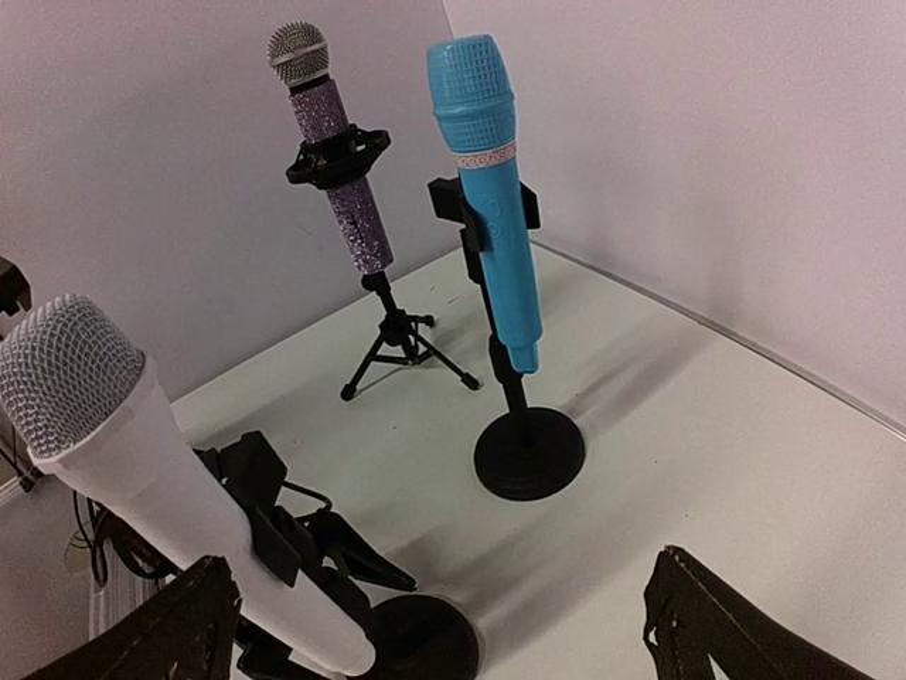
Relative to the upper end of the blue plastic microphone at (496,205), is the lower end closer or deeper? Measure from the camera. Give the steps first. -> Ends: lower (530,372); upper (455,40)
Axis, upper to lower (right, down, forward): x=0.24, y=0.75, z=0.61
Result: deeper
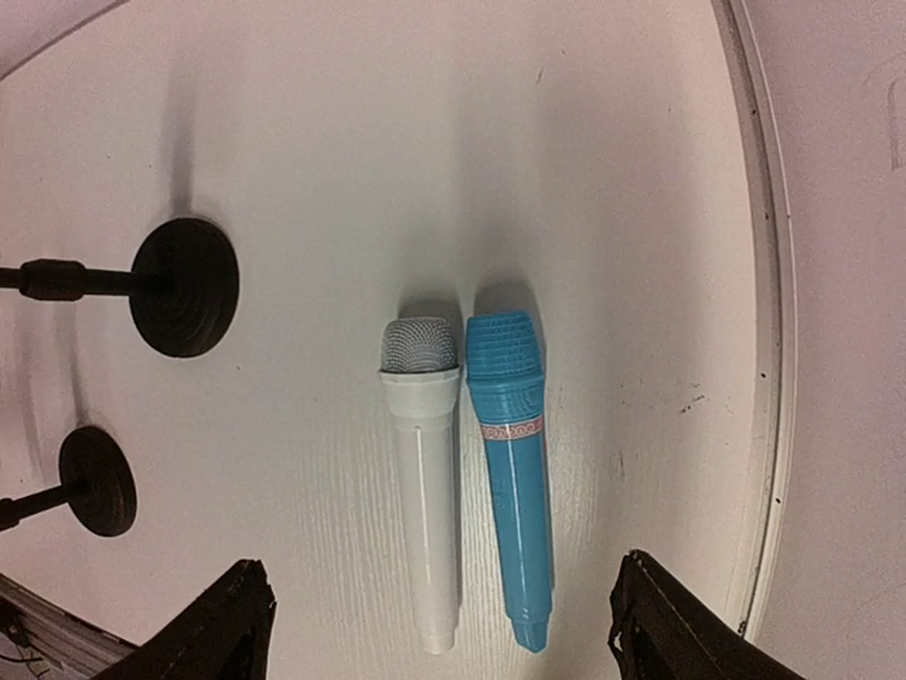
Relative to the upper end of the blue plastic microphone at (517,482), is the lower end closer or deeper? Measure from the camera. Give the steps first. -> Ends: lower (534,652); upper (495,314)
Axis, upper to lower (right, down, forward): x=0.15, y=0.98, z=0.11
Result: deeper
